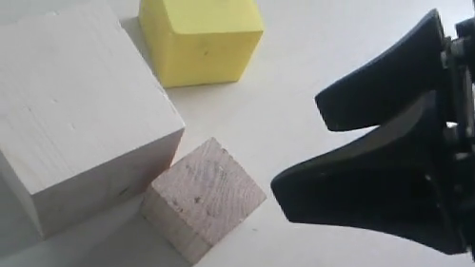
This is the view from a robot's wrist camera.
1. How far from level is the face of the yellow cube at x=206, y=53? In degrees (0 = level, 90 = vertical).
90 deg.
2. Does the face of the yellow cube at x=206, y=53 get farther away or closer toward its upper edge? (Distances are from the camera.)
Closer.
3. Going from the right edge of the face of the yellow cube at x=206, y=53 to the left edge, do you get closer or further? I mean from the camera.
Closer.
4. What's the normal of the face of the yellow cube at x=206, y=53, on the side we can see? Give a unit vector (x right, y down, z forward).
x=0.28, y=0.89, z=-0.37
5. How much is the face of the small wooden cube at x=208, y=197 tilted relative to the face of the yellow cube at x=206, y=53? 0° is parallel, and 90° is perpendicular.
90 deg.
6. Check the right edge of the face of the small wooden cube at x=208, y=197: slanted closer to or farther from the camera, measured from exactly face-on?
Farther from the camera.
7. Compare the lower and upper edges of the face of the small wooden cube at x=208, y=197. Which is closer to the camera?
The lower edge.
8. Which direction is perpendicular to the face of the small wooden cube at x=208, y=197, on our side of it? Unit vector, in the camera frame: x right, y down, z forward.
x=0.27, y=-0.44, z=-0.86
